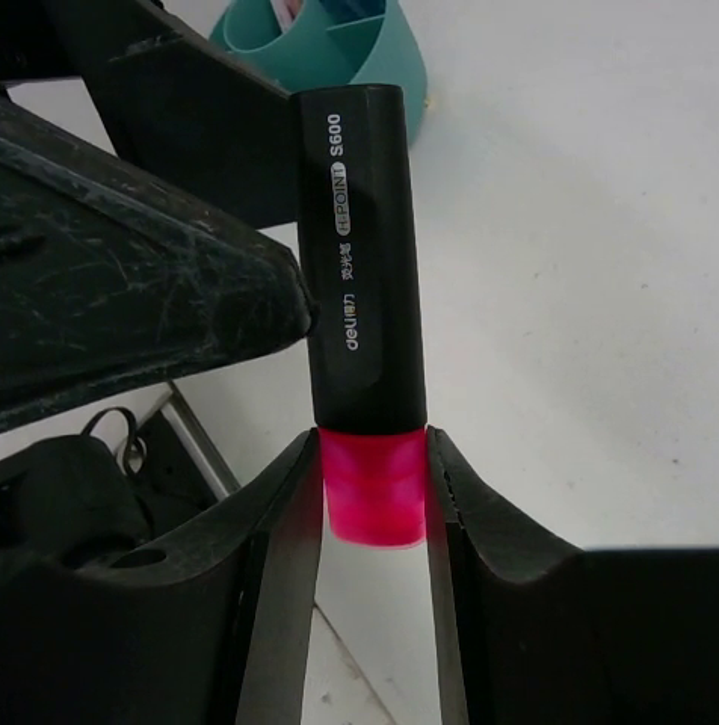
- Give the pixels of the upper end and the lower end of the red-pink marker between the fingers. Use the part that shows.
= (346, 86) and (378, 548)
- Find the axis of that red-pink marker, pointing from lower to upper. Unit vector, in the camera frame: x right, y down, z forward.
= (-0.07, -0.96, -0.28)
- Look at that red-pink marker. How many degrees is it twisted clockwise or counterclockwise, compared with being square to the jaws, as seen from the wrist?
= 3° counterclockwise
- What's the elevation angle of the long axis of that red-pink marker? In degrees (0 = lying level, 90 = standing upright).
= 32°
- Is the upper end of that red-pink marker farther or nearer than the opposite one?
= nearer
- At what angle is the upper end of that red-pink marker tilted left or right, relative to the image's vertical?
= 4° left
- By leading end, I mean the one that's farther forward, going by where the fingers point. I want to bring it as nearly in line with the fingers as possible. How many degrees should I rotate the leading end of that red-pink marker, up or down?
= turn it 57° down
